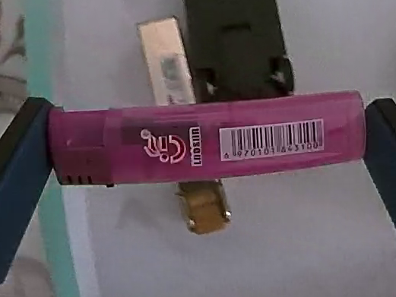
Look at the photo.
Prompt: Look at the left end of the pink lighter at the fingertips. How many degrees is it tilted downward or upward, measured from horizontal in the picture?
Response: Down by 6 degrees

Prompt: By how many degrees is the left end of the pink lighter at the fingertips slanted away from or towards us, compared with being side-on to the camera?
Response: Towards by 2 degrees

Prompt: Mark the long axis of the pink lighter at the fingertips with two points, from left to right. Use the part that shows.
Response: 47,153 and 365,121

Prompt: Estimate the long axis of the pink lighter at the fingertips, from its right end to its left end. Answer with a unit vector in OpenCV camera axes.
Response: x=-0.99, y=0.10, z=-0.02

